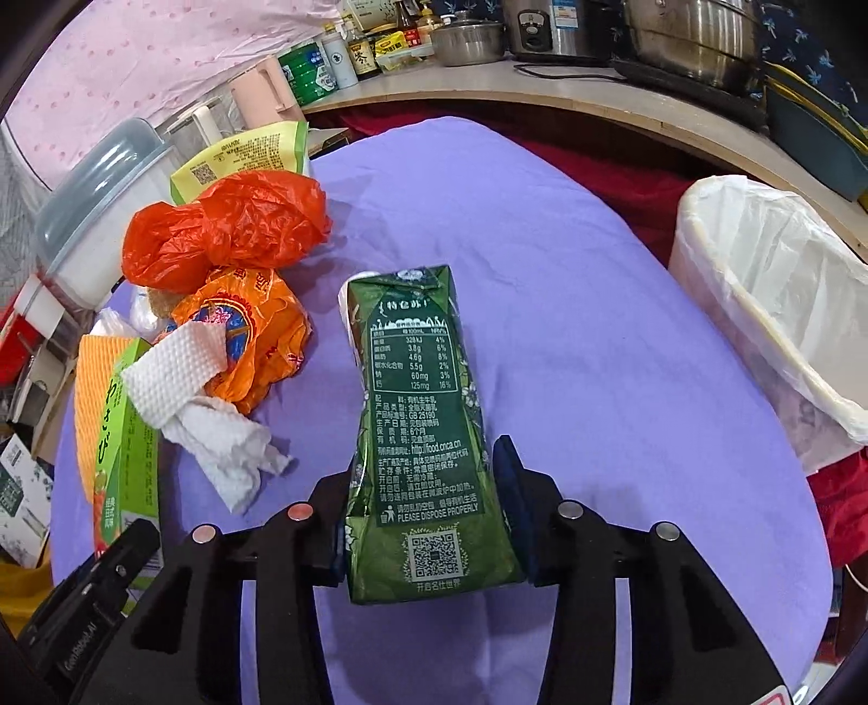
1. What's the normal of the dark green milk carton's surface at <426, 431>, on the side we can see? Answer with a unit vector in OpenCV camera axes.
(0.09, -0.55, -0.83)
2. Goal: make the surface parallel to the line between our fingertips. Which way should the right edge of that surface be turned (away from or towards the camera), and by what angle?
Turn it 5 deg towards the camera
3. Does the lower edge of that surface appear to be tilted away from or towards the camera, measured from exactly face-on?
Towards
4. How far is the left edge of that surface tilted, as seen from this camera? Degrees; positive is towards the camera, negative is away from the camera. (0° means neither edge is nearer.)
4
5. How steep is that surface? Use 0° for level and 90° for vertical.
16 deg
